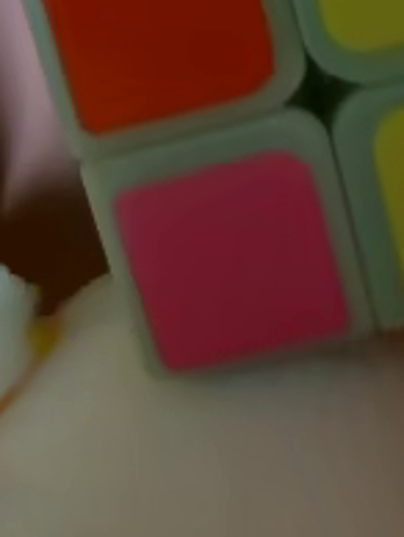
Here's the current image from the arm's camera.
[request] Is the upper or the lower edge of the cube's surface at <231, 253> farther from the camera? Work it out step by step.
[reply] Normal (right, down, forward): [-0.15, 0.32, -0.94]
Result: lower
